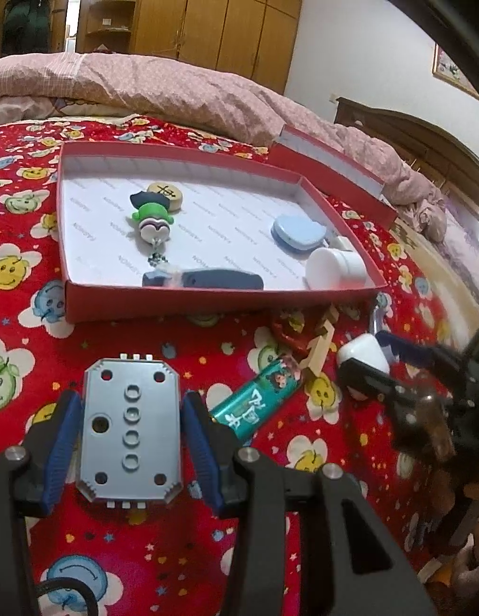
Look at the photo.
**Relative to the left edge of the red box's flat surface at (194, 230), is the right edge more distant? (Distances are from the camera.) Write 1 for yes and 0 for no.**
1

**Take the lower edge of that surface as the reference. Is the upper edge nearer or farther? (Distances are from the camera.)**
farther

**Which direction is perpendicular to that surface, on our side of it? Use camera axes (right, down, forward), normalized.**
x=0.44, y=-0.57, z=-0.69

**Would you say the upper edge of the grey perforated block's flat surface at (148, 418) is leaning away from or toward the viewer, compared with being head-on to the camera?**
away

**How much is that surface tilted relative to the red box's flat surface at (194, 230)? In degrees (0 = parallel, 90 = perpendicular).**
8 degrees

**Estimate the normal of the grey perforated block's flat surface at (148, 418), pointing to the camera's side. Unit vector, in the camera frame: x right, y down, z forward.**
x=0.31, y=-0.63, z=-0.71

